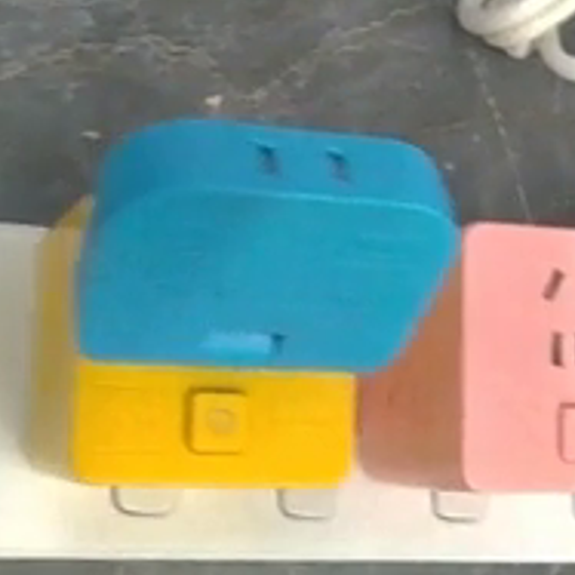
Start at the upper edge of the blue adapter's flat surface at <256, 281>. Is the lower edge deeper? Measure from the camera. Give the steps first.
Normal (right, down, forward): x=0.14, y=0.79, z=-0.60
Result: Yep.
